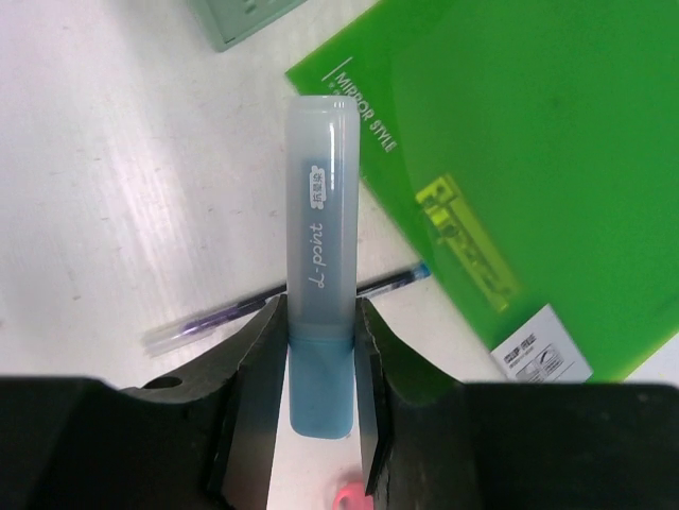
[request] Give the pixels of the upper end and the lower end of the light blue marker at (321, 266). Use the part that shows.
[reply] (321, 95) and (321, 438)
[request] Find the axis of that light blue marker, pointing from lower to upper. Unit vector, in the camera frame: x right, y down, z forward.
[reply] x=0.01, y=-0.98, z=-0.19
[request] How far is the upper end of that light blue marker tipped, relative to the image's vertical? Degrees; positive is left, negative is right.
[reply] 0
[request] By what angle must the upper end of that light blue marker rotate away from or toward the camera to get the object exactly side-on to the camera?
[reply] turn it away from the camera by 14 degrees
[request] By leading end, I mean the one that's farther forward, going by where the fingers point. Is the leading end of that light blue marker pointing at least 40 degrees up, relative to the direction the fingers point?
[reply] yes
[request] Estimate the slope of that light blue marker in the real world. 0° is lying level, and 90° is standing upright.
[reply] 0 degrees
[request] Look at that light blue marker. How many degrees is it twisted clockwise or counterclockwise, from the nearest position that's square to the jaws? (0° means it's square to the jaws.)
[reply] 0 degrees
